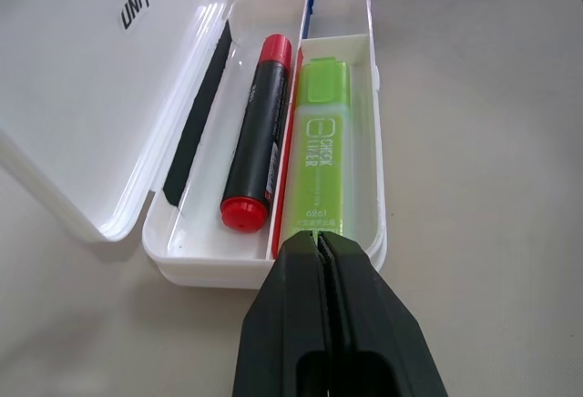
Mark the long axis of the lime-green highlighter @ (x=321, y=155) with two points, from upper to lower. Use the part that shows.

(x=327, y=57) and (x=316, y=245)

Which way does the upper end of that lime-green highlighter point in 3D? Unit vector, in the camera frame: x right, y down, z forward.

x=0.09, y=-0.81, z=0.57

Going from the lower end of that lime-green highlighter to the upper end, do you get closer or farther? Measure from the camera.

farther

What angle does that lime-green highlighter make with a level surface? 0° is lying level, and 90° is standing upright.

3°

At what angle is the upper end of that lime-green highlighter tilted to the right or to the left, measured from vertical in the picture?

3° right

